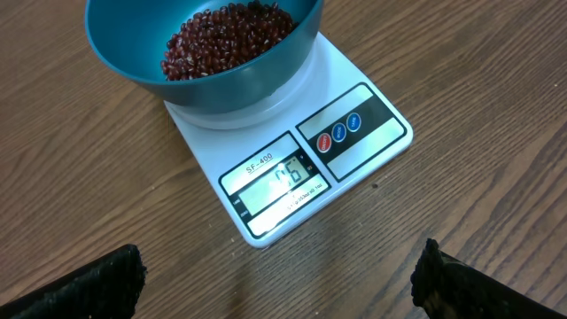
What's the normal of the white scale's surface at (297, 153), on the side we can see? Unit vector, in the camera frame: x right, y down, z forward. [-0.10, -0.30, -0.95]
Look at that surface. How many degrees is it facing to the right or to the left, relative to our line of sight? 3° left.
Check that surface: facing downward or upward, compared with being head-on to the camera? Up.
